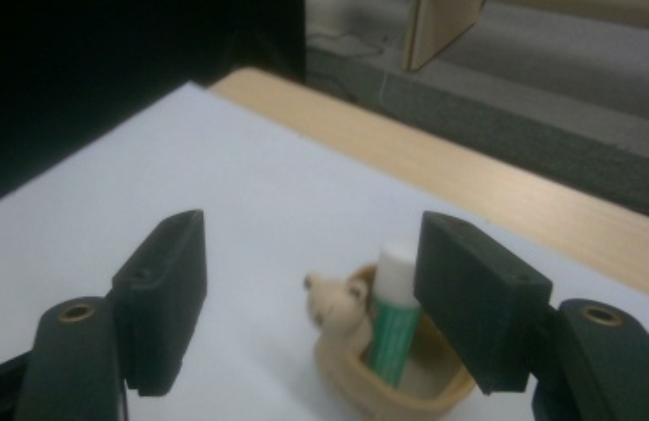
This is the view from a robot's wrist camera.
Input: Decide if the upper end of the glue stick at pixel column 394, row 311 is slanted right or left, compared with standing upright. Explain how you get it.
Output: Ends: upper column 399, row 243; lower column 387, row 385
Axis, lower to upper (right, down, forward): x=0.03, y=-0.97, z=-0.24
Up: x=-0.02, y=-0.65, z=-0.76
Result: Left
